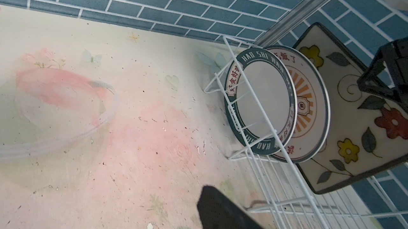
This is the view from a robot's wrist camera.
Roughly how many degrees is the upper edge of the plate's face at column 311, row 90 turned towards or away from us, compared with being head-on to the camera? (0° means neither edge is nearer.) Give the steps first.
Normal (right, down, forward): (-0.84, 0.11, -0.53)
Result: towards us by 6 degrees
